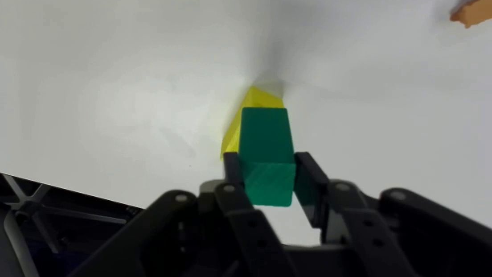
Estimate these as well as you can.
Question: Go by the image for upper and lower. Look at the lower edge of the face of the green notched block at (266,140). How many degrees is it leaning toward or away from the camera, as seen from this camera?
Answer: Toward the camera by 56°.

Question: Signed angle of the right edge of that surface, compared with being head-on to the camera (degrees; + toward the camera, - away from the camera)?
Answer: -4

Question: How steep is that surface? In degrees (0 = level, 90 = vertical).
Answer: 86°.

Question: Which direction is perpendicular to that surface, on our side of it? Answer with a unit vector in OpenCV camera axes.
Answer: [0.01, -0.83, -0.56]

